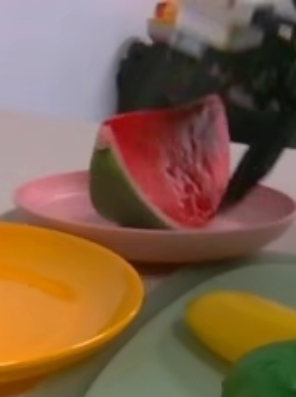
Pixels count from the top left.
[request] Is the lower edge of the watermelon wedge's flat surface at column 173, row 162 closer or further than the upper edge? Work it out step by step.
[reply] Normal (right, down, forward): [0.76, -0.13, -0.64]
Result: Closer.
